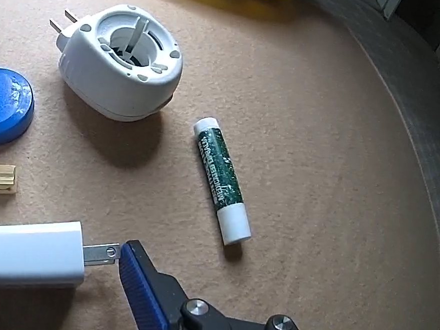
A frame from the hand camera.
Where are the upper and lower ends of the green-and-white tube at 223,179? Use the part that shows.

203,118 and 237,242

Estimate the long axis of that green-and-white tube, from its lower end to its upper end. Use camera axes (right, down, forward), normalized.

(-0.28, -0.89, 0.35)

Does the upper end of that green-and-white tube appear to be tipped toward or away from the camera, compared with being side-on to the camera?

away

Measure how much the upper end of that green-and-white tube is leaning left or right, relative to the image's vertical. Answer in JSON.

{"direction": "left", "degrees": 15}

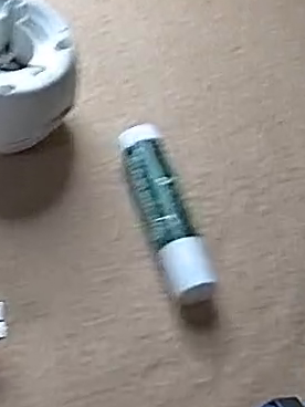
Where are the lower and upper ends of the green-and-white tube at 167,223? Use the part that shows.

203,319 and 129,128

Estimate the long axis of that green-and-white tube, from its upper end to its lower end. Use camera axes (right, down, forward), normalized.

(0.32, 0.81, -0.50)

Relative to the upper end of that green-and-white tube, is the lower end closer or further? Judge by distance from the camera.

closer

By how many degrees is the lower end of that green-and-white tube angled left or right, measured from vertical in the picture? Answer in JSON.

{"direction": "right", "degrees": 21}

